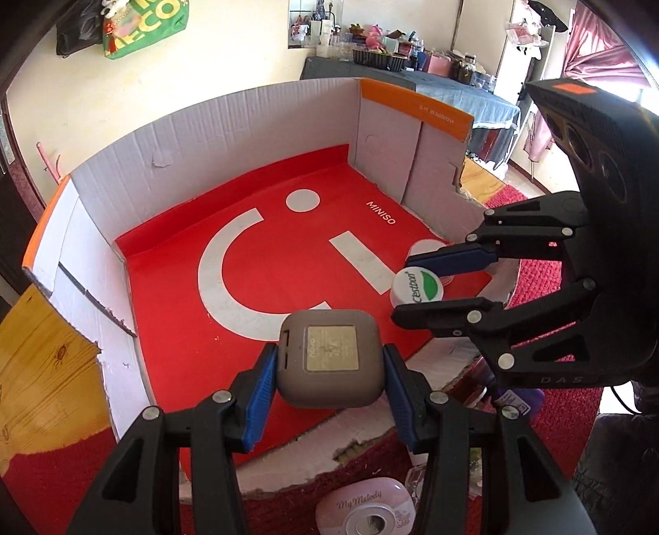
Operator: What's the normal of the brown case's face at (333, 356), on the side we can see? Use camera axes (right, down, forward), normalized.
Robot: x=0.00, y=-0.64, z=-0.77
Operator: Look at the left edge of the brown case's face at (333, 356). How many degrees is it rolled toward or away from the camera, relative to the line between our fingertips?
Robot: away from the camera by 1°
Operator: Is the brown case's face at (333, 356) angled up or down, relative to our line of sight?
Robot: up
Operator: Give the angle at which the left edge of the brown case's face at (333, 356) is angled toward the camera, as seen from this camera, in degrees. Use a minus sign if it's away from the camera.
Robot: 1
